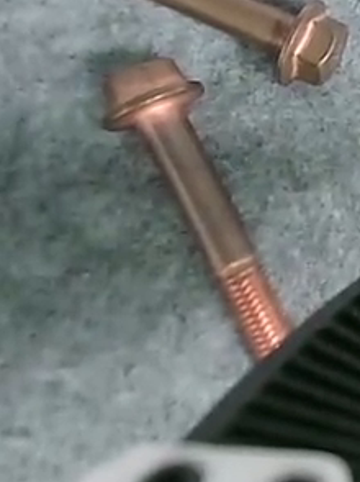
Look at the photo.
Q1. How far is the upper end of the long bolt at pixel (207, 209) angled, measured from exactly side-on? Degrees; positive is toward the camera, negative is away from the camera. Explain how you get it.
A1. Ends: upper (132, 64); lower (278, 348)
Axis, lower to upper (right, down, forward): x=-0.45, y=-0.89, z=0.03
Result: -3

